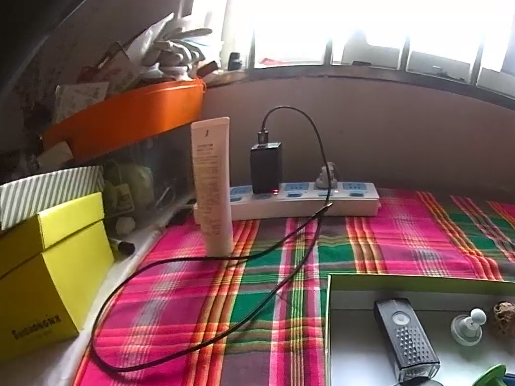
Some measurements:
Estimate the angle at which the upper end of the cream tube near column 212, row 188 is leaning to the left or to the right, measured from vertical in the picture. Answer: 4° left
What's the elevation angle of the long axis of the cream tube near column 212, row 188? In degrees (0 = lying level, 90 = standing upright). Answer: 85°
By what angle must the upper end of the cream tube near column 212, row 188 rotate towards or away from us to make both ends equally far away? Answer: turn it 12° away from us
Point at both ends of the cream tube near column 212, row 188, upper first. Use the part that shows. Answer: column 210, row 119 and column 220, row 258
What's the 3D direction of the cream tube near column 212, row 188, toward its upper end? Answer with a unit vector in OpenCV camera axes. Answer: x=-0.07, y=-0.97, z=-0.24
